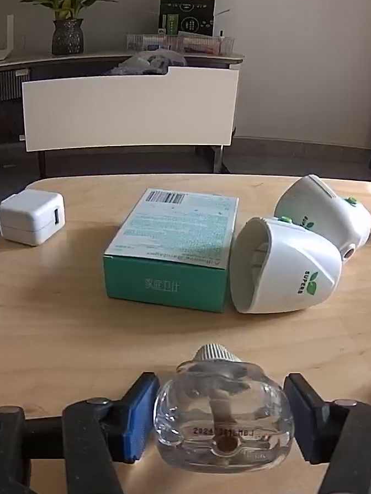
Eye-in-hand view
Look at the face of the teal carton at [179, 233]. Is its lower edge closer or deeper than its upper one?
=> Closer
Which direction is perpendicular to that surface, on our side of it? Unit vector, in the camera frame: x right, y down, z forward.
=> (0.04, -0.86, -0.51)
